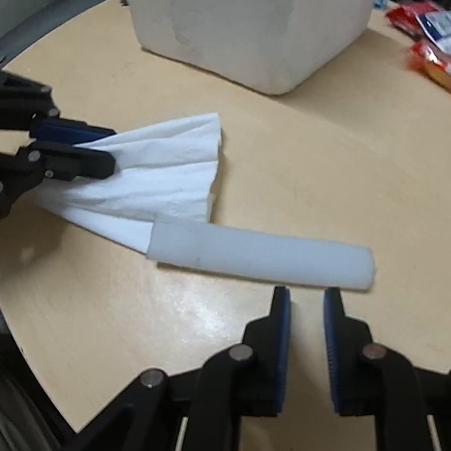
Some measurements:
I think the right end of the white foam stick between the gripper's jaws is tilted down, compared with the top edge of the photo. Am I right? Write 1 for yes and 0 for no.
1
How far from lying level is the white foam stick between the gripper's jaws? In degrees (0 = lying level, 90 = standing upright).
2°
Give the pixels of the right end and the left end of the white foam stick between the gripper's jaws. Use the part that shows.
(374, 270) and (149, 238)
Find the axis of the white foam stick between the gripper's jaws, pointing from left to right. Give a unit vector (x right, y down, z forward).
(0.98, 0.15, -0.15)
